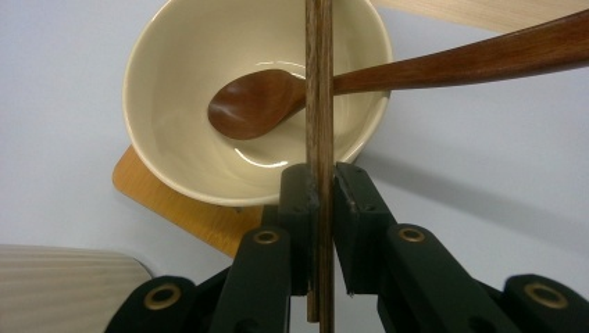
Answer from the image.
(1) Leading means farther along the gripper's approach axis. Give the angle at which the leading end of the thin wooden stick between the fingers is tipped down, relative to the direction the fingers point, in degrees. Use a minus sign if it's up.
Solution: -66
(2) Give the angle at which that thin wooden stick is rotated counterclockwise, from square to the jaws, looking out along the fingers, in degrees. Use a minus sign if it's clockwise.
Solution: 1
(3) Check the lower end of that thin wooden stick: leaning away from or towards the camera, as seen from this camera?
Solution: Towards the camera
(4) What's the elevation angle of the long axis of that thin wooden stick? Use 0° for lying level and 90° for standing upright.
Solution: 9°
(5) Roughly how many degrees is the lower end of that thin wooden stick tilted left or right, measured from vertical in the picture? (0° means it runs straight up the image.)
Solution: Right by 1°
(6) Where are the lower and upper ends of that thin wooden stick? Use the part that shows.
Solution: (326, 332) and (319, 0)
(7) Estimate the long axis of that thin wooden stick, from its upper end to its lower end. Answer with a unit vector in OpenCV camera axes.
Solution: x=0.01, y=0.99, z=-0.11
